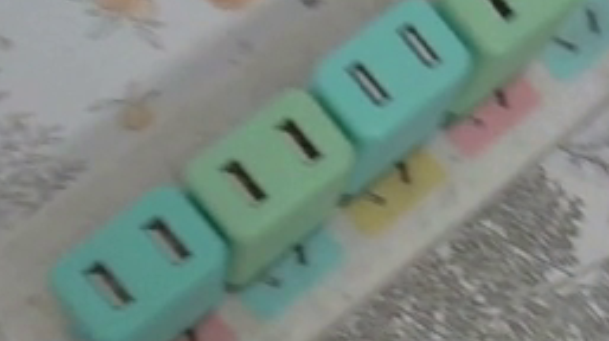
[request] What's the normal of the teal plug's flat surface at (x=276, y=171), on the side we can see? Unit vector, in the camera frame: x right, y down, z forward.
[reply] (0.15, -0.41, -0.90)
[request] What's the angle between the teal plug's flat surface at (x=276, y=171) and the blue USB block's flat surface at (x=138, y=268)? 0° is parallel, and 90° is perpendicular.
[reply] 2 degrees
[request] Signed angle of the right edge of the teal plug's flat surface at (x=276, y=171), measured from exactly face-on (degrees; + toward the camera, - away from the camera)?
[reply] -8
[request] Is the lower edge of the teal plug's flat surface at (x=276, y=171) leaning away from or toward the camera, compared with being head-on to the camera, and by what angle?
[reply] Toward by 25 degrees
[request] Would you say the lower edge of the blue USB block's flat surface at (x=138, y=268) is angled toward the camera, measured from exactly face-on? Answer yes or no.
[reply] Yes
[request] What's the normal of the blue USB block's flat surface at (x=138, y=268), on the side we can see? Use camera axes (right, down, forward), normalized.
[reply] (0.12, -0.42, -0.90)
